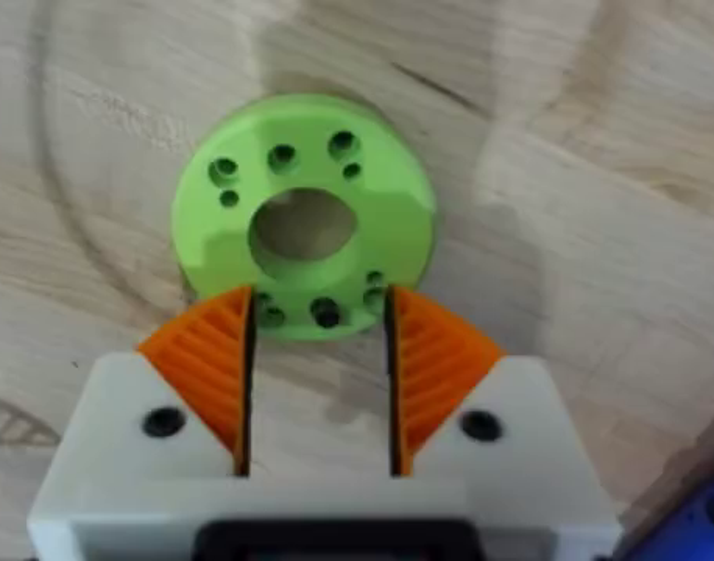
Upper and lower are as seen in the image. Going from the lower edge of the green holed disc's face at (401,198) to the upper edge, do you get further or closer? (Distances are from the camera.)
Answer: closer
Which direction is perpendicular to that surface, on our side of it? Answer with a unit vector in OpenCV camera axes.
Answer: [0.06, 0.52, -0.85]
